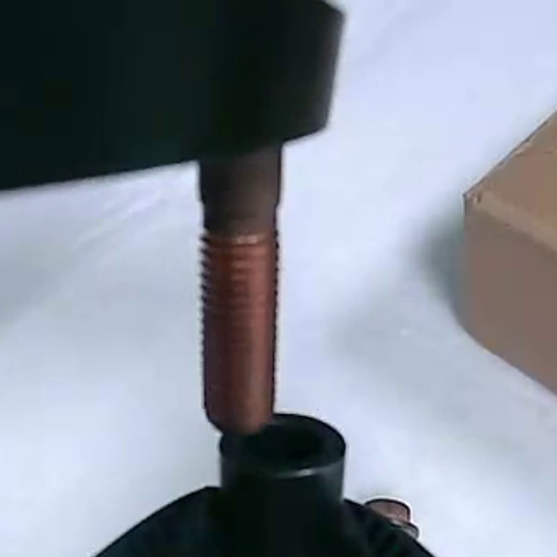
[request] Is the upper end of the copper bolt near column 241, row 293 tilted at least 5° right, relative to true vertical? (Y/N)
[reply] Y
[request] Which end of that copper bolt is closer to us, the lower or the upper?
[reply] the upper end
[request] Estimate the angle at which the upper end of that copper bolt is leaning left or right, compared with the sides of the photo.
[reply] 0°
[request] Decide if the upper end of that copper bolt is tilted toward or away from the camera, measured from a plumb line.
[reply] away from the camera
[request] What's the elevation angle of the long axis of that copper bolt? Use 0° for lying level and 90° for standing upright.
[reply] 64°
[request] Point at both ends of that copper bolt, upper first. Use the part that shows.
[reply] column 240, row 145 and column 242, row 433
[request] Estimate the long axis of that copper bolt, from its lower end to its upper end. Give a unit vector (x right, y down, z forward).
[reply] [0.02, -0.91, -0.41]
